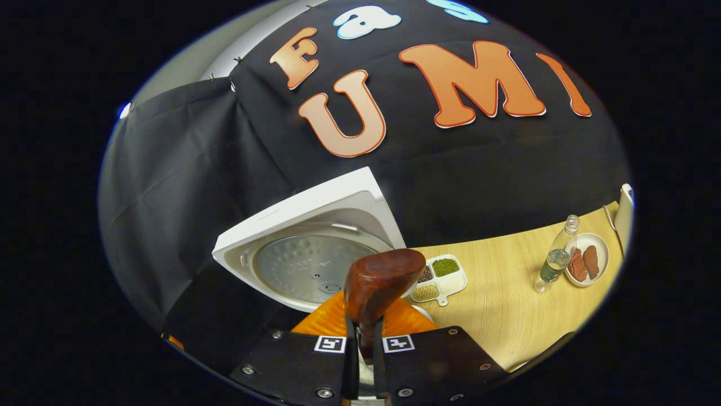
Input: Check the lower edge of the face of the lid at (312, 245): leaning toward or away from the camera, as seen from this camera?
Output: away
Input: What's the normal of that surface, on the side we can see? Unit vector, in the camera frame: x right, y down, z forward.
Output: (0.07, 0.49, -0.87)
